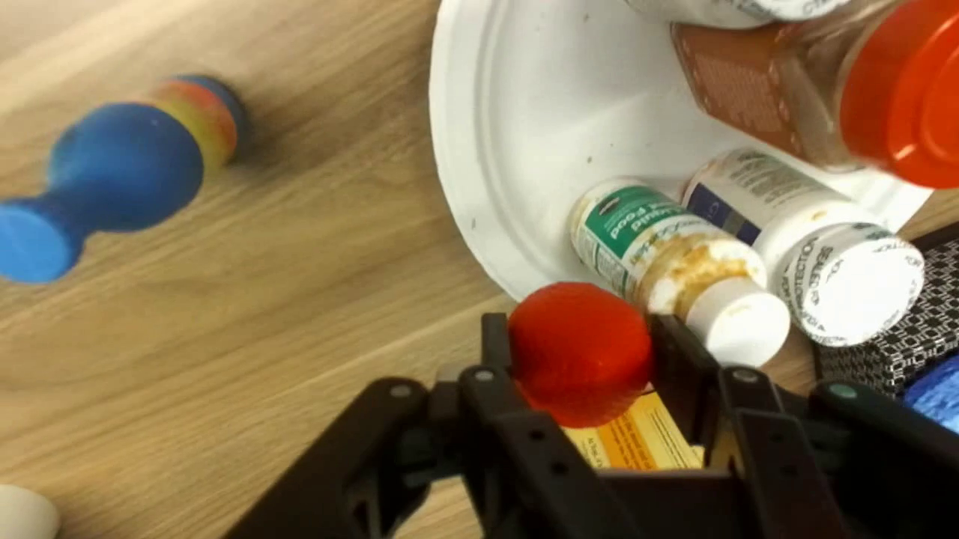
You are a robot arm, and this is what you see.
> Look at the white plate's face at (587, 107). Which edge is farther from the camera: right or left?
Right.
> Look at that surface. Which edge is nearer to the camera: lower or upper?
Upper.
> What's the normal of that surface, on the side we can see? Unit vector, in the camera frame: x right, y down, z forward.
[0.17, 0.47, -0.87]
